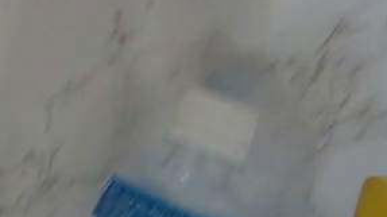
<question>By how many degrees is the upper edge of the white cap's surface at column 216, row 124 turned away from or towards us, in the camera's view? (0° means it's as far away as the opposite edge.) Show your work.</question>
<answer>Normal (right, down, forward): x=-0.14, y=0.22, z=-0.96
Result: 15° towards</answer>
